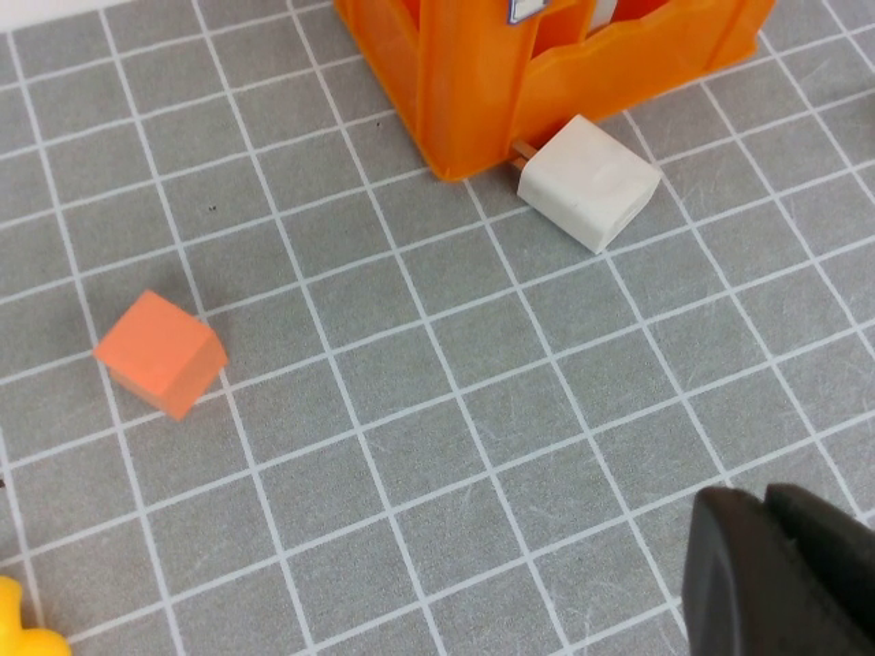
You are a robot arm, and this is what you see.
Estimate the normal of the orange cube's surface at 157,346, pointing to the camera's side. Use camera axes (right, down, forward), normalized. (0.05, -0.39, -0.92)
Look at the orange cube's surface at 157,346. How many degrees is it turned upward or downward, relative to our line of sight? 22 deg up
